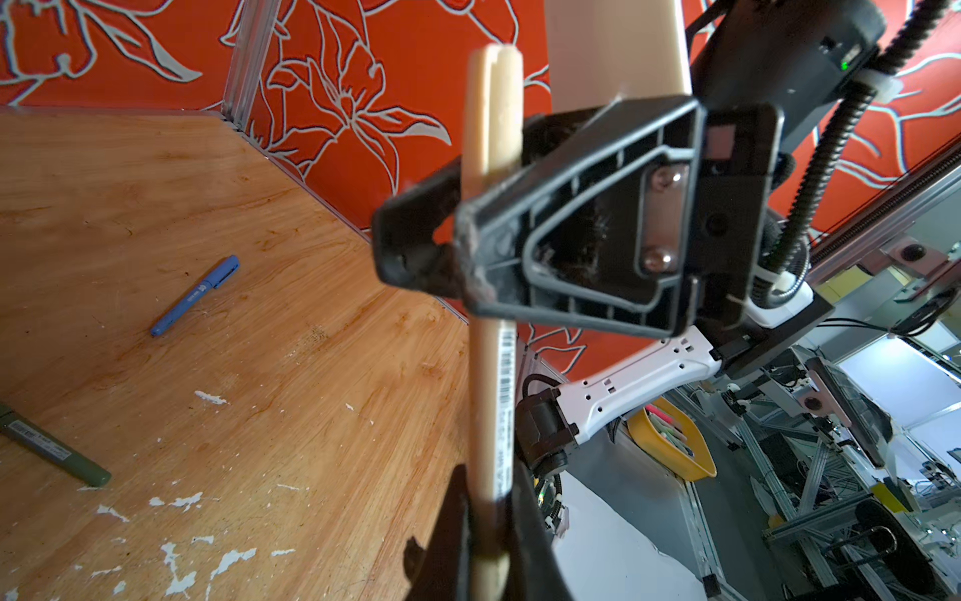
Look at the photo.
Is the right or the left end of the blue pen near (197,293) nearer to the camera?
left
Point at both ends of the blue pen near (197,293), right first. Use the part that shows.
(237,258) and (151,334)
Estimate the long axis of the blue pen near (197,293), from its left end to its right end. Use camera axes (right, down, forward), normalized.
[0.03, -0.60, 0.80]
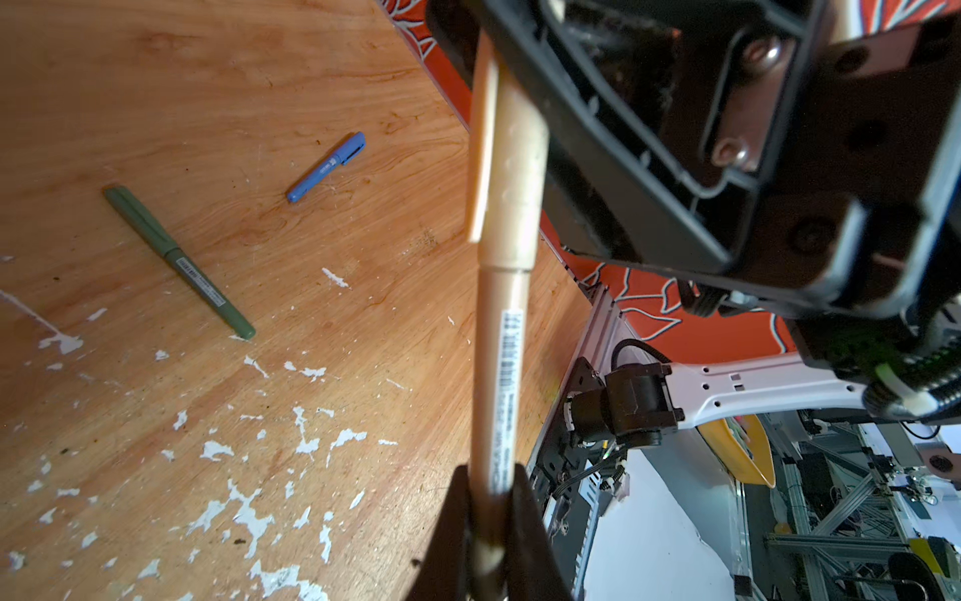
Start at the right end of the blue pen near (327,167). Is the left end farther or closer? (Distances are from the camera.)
closer
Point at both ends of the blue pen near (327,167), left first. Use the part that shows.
(287,199) and (365,137)
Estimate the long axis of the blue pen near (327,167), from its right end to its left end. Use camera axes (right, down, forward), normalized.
[-0.30, 0.70, -0.65]
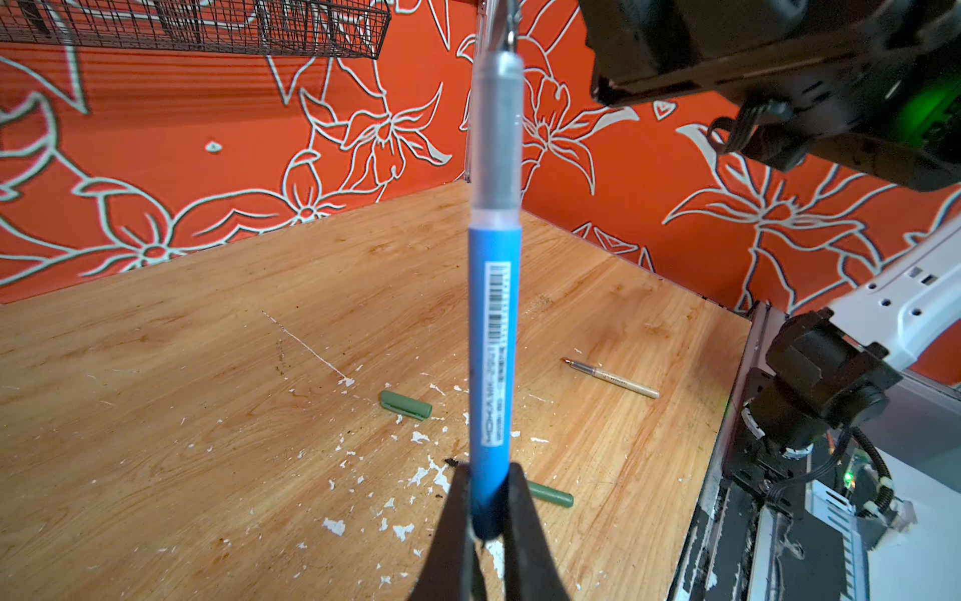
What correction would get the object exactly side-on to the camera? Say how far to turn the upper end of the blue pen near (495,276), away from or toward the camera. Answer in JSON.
{"turn": "away", "degrees": 19}
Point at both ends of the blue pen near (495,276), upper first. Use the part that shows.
(502,0) and (489,539)
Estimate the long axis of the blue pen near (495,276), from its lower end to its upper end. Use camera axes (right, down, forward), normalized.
[0.01, -0.96, -0.27]
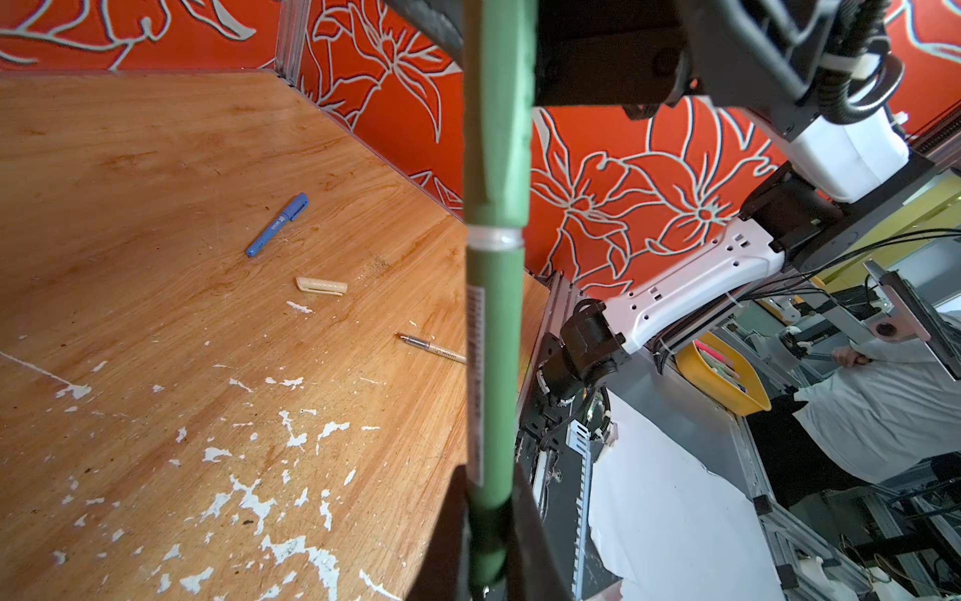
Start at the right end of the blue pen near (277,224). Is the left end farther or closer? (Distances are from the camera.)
closer
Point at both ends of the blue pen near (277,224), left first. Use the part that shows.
(246,255) and (307,195)
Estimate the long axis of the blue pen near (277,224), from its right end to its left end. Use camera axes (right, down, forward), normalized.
[-0.10, 0.67, -0.74]
